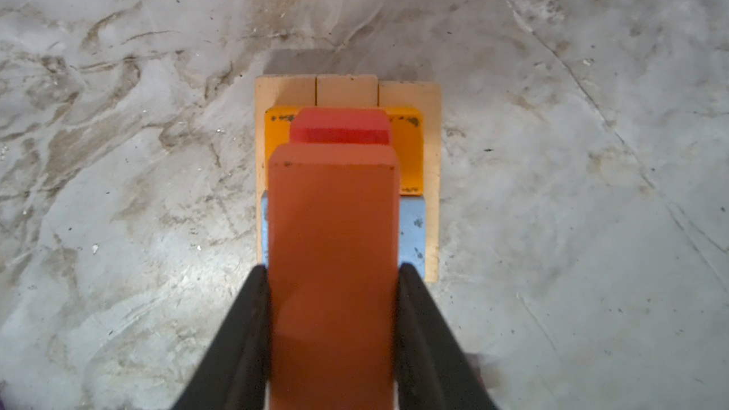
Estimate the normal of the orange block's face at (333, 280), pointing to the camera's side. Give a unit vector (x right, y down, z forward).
(0.05, 0.34, -0.94)

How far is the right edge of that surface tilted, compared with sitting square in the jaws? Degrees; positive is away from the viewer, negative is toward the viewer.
-2

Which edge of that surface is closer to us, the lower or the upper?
The upper edge

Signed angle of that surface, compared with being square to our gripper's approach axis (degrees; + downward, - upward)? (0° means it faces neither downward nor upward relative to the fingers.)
-25

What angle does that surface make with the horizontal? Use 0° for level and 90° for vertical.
2°

